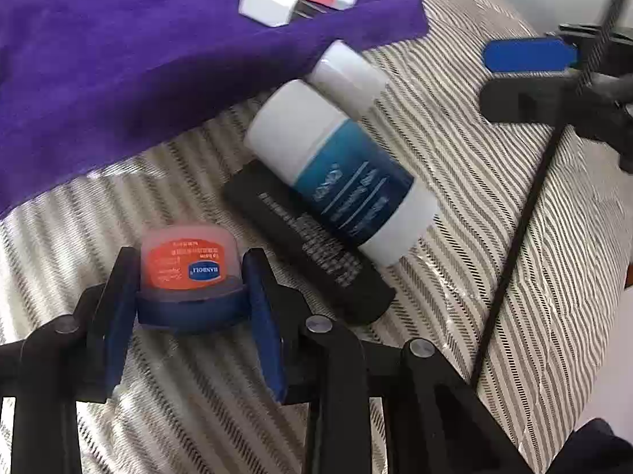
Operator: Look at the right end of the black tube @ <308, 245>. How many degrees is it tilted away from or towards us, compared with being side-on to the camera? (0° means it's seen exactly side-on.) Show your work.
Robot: Ends: right <380, 317>; left <233, 173>
Axis, left to right (right, down, forward): x=0.72, y=0.69, z=0.05
Result: 3 degrees away from us
